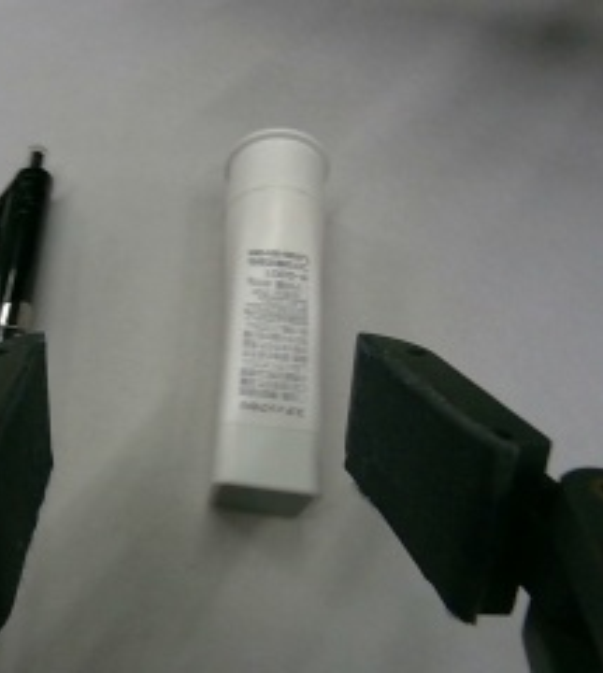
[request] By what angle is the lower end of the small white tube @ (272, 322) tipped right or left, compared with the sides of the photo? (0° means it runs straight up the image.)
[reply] Left by 2 degrees
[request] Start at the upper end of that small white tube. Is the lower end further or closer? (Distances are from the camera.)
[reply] Closer
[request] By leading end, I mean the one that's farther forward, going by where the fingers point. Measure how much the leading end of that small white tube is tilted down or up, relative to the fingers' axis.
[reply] Up by 44 degrees
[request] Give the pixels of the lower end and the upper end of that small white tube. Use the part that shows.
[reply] (266, 512) and (278, 130)
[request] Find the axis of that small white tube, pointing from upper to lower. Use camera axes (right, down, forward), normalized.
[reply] (0.00, 0.87, -0.49)
